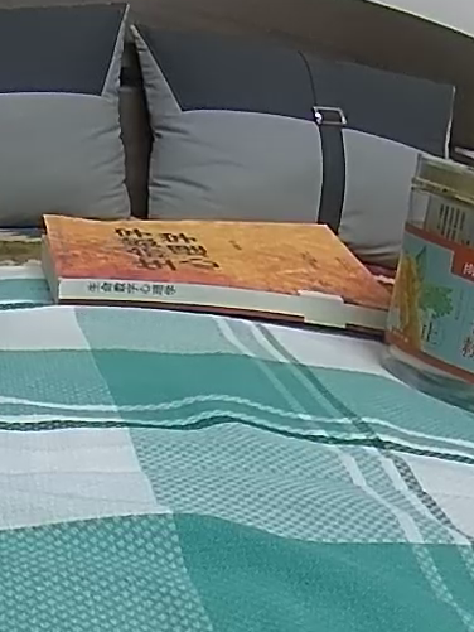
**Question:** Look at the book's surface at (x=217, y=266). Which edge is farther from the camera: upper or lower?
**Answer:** the upper edge

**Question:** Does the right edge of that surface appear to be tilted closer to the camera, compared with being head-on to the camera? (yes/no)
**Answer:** no

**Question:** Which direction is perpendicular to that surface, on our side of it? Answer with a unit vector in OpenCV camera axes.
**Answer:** x=0.15, y=-0.92, z=-0.37

